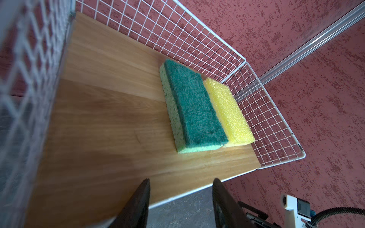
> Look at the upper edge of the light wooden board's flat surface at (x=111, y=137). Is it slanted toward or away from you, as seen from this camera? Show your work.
Normal (right, down, forward): [0.61, -0.49, -0.62]
Result: away from me
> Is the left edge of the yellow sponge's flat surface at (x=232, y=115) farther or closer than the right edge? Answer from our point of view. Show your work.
Normal (right, down, forward): [0.59, -0.49, -0.64]
Result: closer
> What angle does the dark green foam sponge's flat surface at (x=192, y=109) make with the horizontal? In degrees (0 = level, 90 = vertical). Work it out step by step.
Normal (right, down, forward): [0.60, -0.48, -0.64]
Up: [0.61, -0.49, -0.62]
Result: 1°
